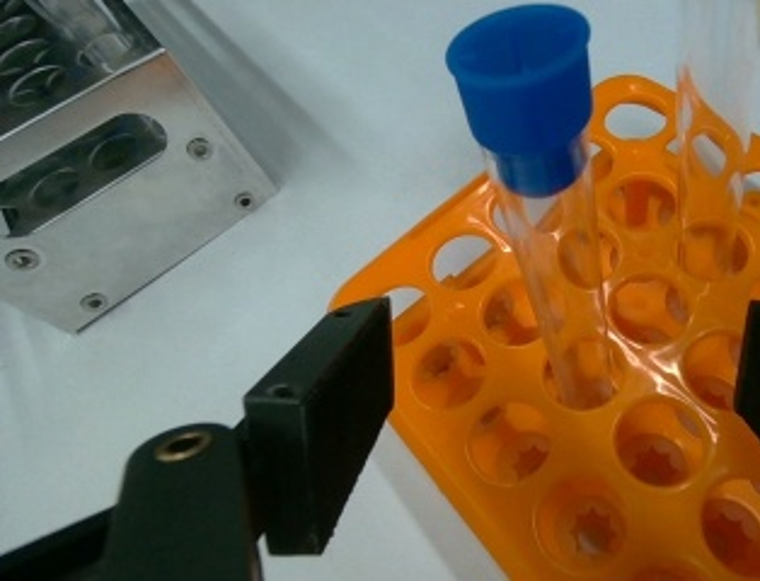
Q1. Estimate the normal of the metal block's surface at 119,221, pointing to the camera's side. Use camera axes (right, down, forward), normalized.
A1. [0.50, 0.59, -0.63]

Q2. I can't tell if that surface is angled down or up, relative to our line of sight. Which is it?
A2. Down

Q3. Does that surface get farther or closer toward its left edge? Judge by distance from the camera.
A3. Closer

